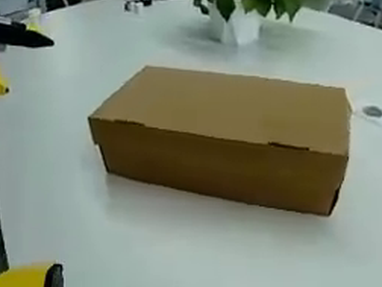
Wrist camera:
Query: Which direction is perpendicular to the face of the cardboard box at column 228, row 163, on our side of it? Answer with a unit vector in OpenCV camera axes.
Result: [-0.36, 0.60, -0.71]
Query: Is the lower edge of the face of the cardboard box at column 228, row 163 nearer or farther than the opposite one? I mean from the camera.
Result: farther
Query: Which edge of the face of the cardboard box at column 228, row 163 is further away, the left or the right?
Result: left
